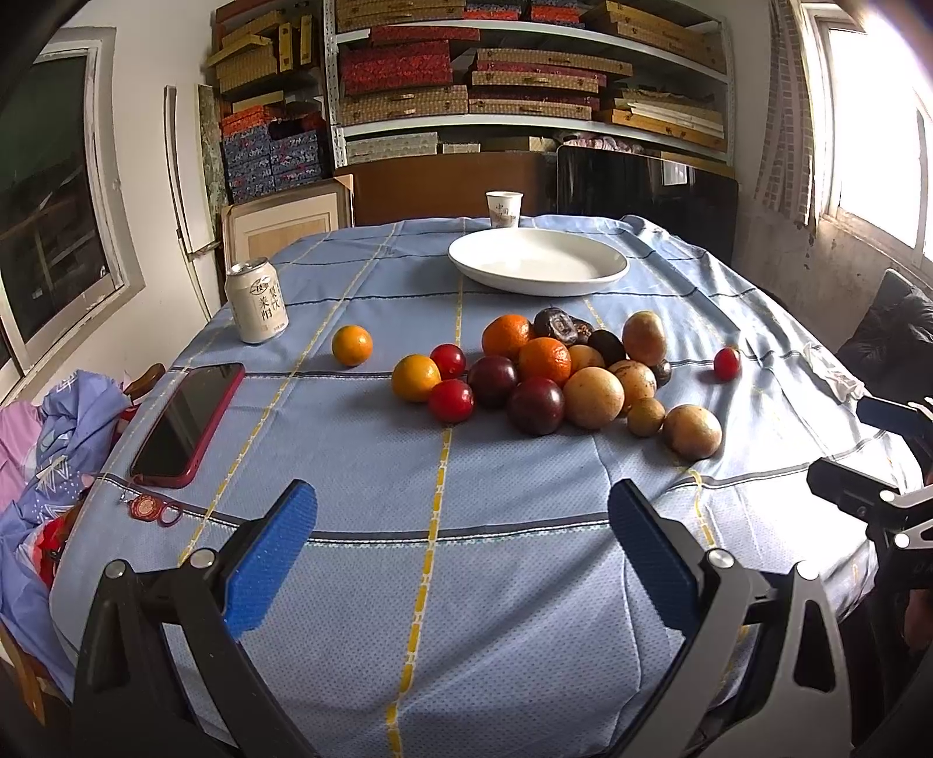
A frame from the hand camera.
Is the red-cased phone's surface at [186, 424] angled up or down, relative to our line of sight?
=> up
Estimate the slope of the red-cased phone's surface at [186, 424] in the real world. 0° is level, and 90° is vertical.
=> 6°
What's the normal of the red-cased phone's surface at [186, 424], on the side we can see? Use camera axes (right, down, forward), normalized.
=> [0.00, -0.81, -0.59]
